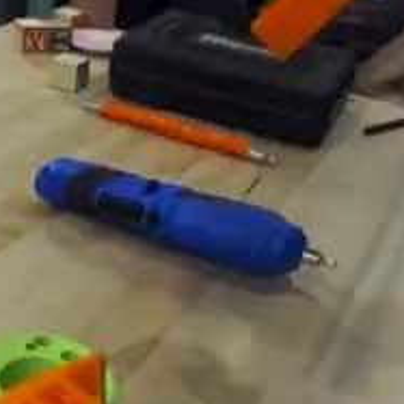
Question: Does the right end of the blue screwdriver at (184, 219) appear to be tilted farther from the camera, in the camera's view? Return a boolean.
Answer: false

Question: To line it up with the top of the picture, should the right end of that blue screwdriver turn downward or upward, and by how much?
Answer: turn it up by 17 degrees

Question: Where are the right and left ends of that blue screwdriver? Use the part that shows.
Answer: (335, 265) and (37, 175)

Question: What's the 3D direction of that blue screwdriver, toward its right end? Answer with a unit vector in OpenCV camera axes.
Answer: (0.92, 0.28, -0.27)

